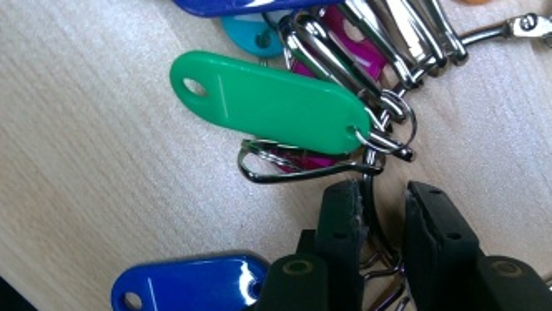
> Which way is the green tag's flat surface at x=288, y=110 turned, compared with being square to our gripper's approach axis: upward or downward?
downward
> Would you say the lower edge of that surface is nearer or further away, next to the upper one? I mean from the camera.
further away
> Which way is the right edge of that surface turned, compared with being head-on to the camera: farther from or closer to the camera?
closer to the camera
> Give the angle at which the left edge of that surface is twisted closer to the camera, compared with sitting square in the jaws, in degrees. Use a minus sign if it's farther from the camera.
-7
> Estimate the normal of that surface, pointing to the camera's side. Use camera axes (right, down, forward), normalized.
x=-0.28, y=0.57, z=-0.78
